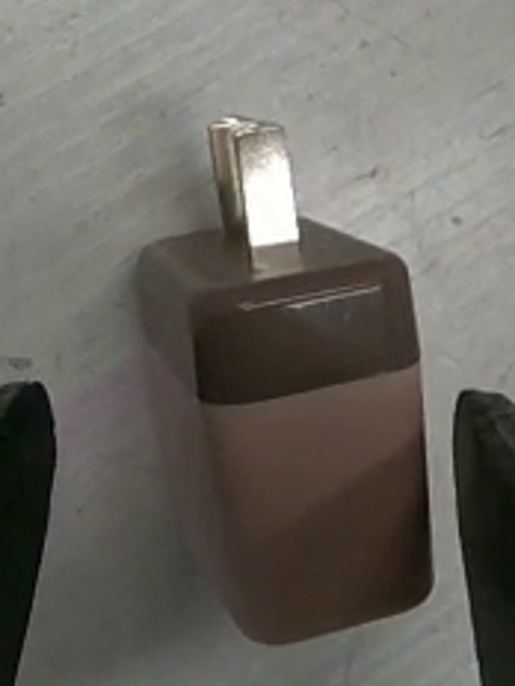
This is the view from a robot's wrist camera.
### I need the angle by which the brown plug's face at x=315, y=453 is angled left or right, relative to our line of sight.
16° right

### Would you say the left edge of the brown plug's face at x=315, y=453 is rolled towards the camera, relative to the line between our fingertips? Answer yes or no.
Yes

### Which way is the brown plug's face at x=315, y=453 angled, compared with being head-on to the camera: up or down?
Down

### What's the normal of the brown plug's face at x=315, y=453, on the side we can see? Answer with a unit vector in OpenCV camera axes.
x=0.22, y=0.24, z=-0.95

